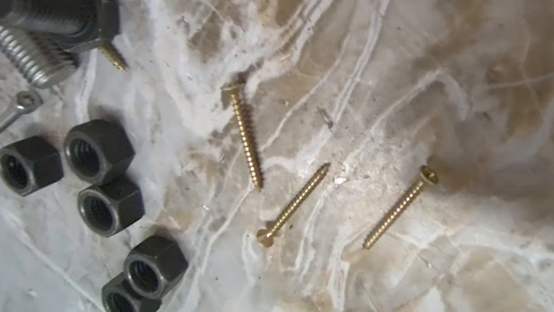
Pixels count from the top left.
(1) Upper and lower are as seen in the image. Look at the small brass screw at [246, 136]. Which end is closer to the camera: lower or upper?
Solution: Upper
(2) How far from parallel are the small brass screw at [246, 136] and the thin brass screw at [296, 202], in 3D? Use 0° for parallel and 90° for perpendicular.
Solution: 52 deg
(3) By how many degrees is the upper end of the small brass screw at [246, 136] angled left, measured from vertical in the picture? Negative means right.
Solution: 14
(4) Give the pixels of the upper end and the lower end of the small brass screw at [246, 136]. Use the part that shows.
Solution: [232, 82] and [260, 189]
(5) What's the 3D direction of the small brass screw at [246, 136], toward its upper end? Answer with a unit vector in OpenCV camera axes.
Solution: [-0.24, -0.94, -0.25]
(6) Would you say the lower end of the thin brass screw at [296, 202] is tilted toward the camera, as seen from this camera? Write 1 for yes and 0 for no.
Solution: 0
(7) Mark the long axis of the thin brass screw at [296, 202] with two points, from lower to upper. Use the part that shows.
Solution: [260, 243] and [329, 163]
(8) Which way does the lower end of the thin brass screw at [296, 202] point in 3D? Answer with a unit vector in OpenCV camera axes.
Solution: [-0.51, 0.63, 0.58]
